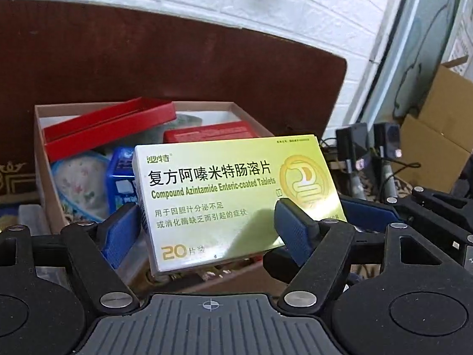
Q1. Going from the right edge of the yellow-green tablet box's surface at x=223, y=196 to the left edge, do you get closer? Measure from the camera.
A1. Yes.

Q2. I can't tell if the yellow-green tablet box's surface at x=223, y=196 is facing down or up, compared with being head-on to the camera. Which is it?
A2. Up.

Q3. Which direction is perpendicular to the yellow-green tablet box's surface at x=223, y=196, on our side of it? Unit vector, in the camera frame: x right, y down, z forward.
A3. [0.40, -0.37, -0.84]

